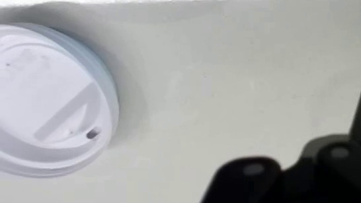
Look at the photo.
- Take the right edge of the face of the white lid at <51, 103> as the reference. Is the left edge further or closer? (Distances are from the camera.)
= Further
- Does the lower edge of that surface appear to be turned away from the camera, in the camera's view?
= Yes
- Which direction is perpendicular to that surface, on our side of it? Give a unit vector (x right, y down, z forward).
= (-0.42, 0.44, -0.80)
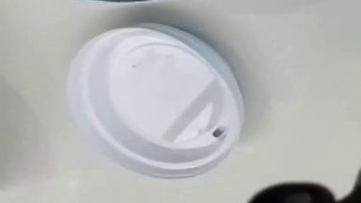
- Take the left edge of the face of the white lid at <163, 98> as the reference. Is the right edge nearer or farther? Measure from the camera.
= Nearer
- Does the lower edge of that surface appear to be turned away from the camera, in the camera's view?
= Yes
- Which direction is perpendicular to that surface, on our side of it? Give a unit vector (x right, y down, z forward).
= (-0.45, 0.48, -0.75)
